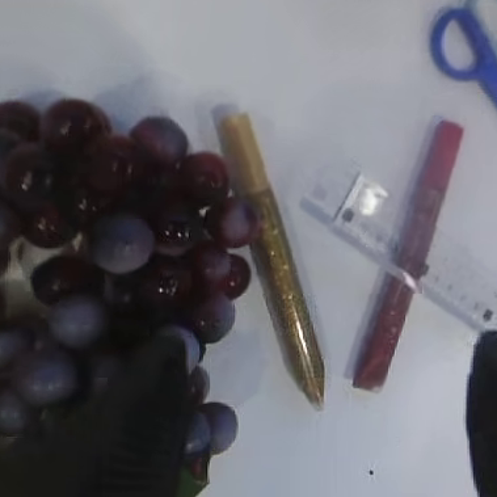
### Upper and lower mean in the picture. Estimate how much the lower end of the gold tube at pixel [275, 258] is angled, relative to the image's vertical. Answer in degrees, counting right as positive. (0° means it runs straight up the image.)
16

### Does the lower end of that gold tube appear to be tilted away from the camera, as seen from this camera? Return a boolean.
true

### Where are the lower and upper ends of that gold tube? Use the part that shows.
[317, 408] and [234, 113]

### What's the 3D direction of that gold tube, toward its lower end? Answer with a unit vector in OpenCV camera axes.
x=0.28, y=0.94, z=0.22

